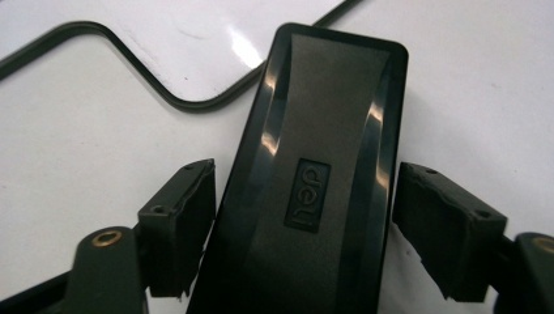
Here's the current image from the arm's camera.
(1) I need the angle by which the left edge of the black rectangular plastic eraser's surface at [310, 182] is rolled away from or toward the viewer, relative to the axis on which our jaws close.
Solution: Away by 2 deg
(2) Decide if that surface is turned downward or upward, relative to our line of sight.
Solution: Up
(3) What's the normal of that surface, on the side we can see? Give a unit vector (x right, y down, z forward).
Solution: (-0.03, -0.30, -0.95)
